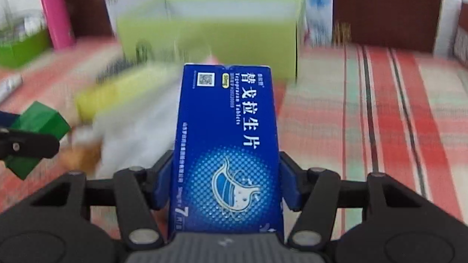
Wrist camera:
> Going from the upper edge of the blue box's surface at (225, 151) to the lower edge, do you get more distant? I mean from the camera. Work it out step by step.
Normal (right, down, forward): x=0.02, y=-0.52, z=-0.86
Result: No
